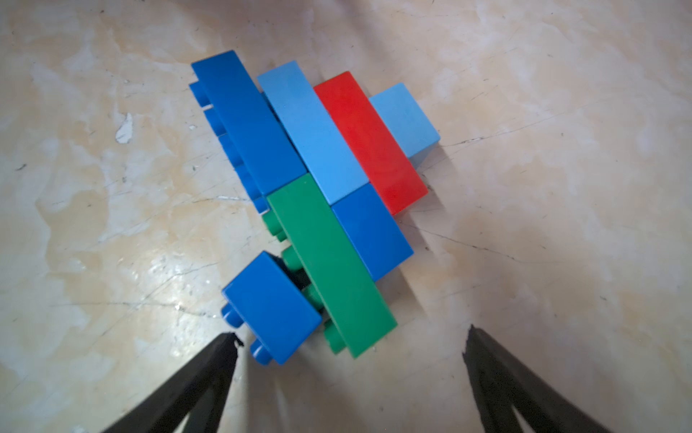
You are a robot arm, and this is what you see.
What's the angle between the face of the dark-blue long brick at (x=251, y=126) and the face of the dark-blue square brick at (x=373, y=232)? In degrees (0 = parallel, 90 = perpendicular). 2°
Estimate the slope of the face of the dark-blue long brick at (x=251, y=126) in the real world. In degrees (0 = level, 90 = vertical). 1°
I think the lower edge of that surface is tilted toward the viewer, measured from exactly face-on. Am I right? yes
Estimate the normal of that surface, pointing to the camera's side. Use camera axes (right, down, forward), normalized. x=0.11, y=-0.25, z=-0.96
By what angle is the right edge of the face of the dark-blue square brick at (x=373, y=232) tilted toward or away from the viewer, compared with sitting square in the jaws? 5° away from the viewer
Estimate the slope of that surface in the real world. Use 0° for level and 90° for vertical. 2°
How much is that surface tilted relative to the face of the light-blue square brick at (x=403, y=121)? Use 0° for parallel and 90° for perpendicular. 2°
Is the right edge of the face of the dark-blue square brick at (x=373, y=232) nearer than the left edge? no
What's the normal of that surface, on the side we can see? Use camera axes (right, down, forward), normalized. x=0.08, y=-0.23, z=-0.97
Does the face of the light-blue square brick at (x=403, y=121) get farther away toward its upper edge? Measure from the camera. yes
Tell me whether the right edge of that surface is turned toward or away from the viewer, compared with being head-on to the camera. away from the viewer
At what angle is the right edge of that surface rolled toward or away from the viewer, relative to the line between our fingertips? 7° away from the viewer
